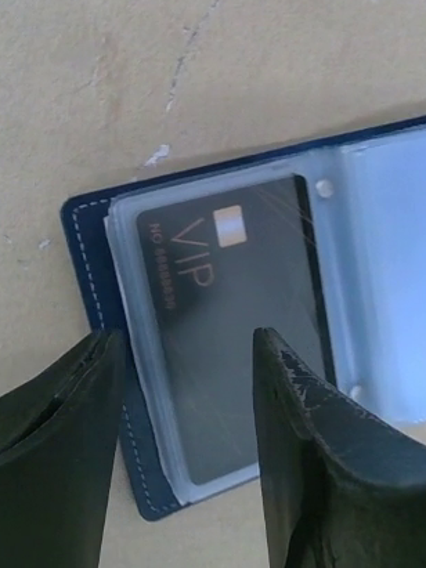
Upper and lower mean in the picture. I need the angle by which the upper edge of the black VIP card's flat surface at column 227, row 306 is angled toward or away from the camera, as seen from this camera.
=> 14° toward
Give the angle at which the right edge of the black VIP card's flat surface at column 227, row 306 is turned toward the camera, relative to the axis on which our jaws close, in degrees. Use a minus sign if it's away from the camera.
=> -19
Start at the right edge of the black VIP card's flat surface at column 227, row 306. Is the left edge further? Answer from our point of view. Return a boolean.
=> False
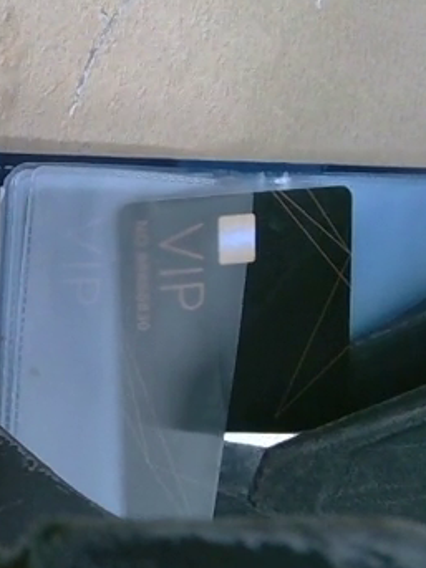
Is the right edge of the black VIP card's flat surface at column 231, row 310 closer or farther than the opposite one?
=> Farther
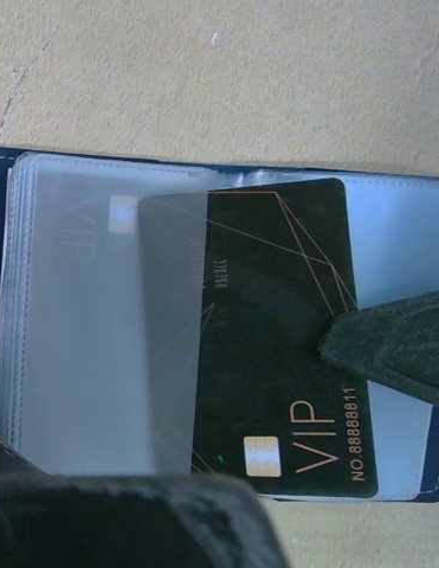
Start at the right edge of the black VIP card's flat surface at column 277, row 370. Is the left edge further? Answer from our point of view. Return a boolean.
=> False
